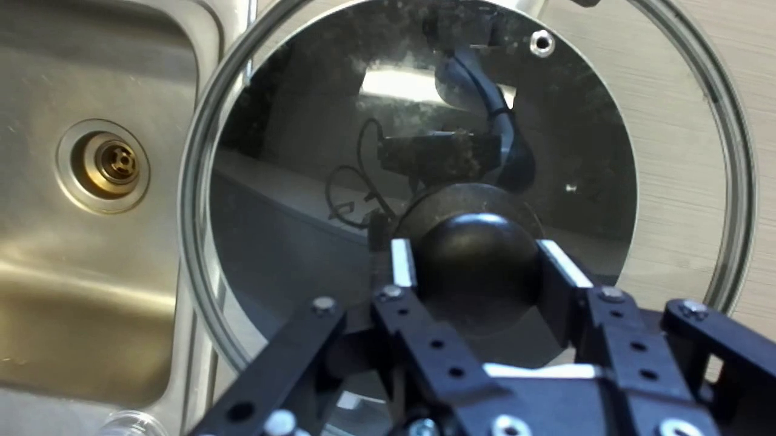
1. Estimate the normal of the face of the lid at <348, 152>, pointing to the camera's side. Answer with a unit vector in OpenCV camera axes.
[-0.06, 0.22, -0.97]
